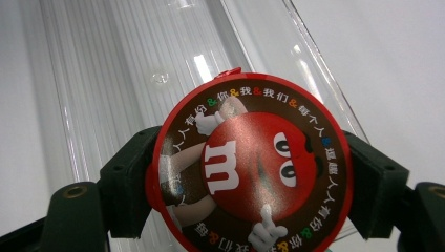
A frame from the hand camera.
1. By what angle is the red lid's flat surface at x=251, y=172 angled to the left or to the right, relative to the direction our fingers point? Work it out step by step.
Normal (right, down, forward): [0.01, -0.12, -0.99]
Fingers: [-0.01, -0.31, 0.95]
Result: 0°
